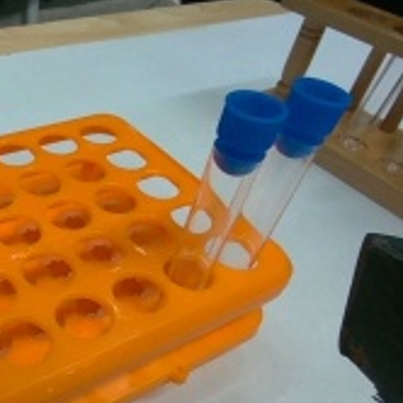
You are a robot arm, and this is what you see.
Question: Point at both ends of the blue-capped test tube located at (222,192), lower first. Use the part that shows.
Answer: (186,287) and (260,92)

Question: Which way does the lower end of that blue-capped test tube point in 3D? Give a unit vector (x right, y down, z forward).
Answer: x=-0.23, y=0.70, z=0.67

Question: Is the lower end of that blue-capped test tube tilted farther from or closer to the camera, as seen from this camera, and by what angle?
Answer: 43° farther.

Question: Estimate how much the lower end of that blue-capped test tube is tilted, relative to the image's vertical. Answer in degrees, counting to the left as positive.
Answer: 21

